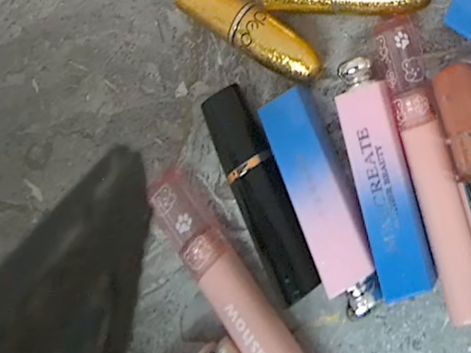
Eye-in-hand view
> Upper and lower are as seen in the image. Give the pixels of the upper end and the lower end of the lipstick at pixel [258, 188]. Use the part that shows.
[218, 90] and [302, 296]
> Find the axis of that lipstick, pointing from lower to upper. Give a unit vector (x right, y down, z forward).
(-0.46, -0.89, 0.07)
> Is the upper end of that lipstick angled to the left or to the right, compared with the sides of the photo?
Left.
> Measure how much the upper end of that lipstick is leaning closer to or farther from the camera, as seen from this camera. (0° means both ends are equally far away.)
3° farther.
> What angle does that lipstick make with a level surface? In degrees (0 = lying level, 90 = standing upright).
1°.
